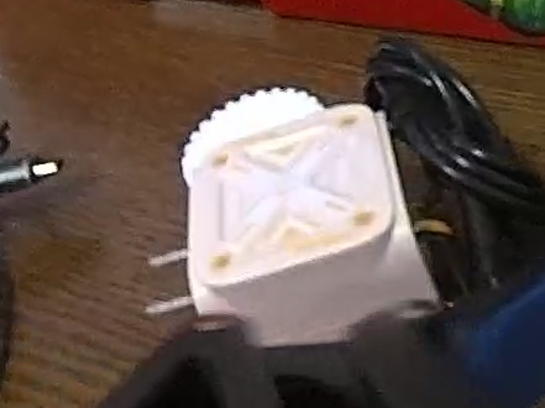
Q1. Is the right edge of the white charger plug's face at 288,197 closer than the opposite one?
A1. Yes

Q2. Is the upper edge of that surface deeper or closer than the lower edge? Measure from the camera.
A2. Deeper

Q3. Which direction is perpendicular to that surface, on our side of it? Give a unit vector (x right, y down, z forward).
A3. (-0.37, -0.68, -0.63)

